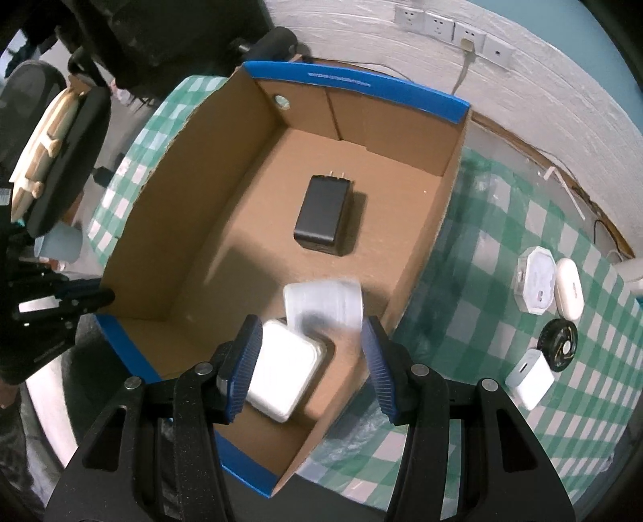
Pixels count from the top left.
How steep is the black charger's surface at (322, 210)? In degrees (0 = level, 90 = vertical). 3 degrees
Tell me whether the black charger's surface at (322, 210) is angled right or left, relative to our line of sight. Left
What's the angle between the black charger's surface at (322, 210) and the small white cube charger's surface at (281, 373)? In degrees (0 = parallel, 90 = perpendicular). 4 degrees
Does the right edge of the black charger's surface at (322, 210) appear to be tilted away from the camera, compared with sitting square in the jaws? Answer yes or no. No
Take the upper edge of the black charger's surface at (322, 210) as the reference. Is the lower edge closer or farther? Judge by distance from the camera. Closer
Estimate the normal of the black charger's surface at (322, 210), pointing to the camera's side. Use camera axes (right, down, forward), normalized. [-0.18, -0.19, -0.96]
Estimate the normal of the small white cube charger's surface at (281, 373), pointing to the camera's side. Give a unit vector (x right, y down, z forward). [-0.20, -0.25, -0.95]
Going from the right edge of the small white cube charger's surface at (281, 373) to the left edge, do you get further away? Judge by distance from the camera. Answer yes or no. Yes
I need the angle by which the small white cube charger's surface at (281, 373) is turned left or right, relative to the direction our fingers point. Left by 16 degrees
